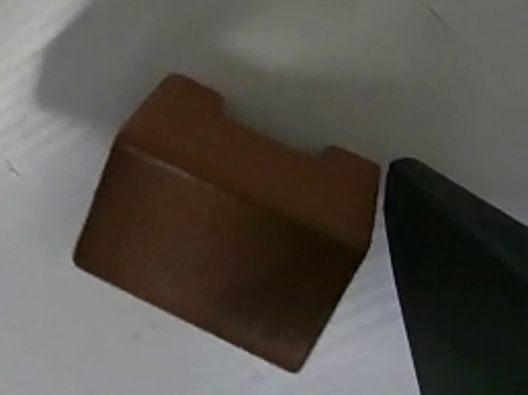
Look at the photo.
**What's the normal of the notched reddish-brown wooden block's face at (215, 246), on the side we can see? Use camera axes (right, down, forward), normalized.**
(-0.19, 0.44, -0.88)

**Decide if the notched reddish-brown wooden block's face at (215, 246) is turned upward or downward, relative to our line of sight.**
Downward

